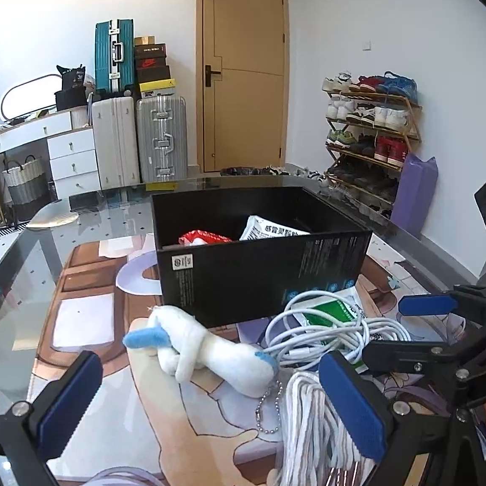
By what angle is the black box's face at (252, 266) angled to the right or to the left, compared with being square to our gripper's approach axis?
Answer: Right by 15°.
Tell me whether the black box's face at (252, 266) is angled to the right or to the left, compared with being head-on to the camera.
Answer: Right.
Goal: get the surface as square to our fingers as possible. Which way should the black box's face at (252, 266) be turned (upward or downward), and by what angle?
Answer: Turn it up by 20°.
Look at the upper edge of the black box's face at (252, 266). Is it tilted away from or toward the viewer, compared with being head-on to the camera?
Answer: Toward.
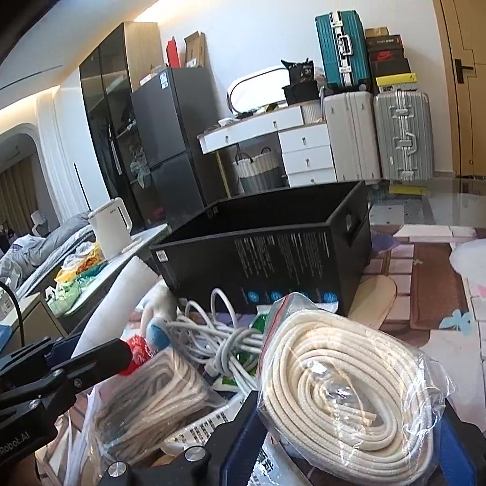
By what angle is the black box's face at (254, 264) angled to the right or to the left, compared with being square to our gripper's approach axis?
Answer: Left by 15°.
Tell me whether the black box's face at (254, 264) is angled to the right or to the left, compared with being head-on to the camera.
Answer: Left.
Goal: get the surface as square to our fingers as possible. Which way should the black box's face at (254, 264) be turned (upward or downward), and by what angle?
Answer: Turn it up by 27°.
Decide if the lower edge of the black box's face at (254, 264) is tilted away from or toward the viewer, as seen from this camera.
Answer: Away.
